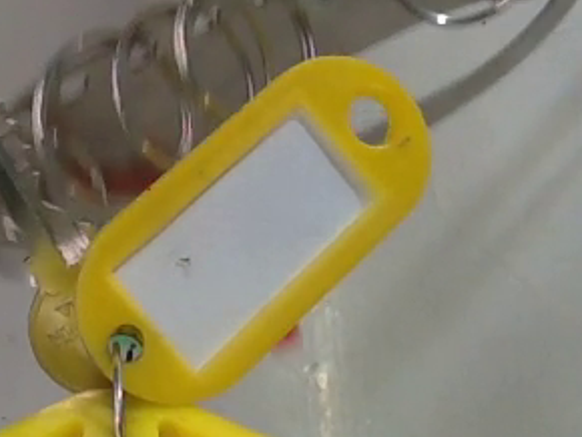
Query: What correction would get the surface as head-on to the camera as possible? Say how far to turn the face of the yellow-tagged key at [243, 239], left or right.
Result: turn it left by 16 degrees
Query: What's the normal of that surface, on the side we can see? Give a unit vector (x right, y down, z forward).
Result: (0.33, -0.10, -0.94)
